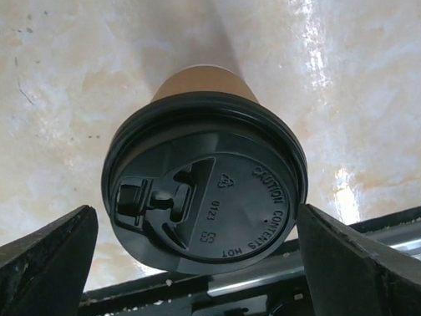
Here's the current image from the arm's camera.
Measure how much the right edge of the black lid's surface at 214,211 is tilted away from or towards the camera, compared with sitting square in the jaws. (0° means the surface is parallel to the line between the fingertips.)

1 degree away.

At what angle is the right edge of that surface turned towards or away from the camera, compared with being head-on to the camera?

4 degrees away.

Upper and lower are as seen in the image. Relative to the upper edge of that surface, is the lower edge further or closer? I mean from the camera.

Further.

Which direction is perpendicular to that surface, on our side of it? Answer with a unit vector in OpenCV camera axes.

(0.04, 0.54, -0.84)

